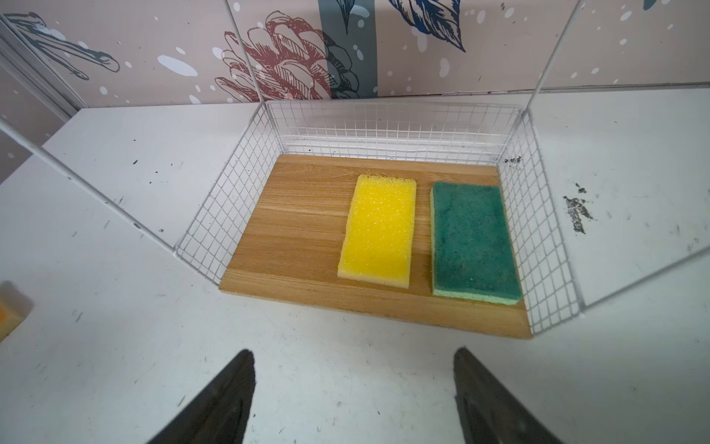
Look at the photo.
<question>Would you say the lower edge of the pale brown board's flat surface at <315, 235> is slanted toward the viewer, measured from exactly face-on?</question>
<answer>Yes.</answer>
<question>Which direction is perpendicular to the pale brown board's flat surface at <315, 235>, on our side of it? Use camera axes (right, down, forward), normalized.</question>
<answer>x=-0.06, y=-0.56, z=-0.82</answer>
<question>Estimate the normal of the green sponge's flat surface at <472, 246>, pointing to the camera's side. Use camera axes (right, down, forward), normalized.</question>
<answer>x=-0.09, y=-0.58, z=-0.81</answer>
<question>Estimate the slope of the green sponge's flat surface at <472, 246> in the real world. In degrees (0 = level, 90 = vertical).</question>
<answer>3 degrees.</answer>
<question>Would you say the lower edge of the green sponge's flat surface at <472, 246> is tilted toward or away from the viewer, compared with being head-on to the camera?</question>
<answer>Toward the viewer.</answer>
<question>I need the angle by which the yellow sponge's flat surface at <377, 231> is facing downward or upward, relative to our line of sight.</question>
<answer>Upward by 32 degrees.</answer>
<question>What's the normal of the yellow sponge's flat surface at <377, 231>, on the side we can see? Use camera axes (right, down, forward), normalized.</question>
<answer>x=-0.04, y=-0.57, z=-0.82</answer>
